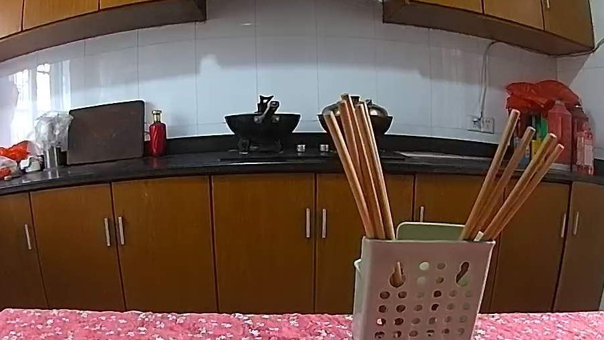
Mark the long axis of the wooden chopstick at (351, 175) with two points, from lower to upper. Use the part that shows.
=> (372, 238) and (328, 112)
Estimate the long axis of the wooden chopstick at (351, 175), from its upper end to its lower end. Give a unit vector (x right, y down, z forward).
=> x=0.35, y=0.84, z=0.41
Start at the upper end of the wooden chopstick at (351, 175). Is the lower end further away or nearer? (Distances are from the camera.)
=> further away
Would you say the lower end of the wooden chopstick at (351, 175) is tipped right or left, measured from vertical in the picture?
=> right
